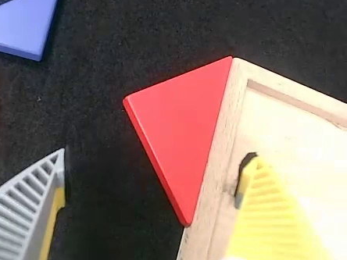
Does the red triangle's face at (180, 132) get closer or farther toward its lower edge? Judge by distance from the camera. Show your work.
Normal (right, down, forward): x=0.37, y=-0.25, z=-0.90
Result: Closer.
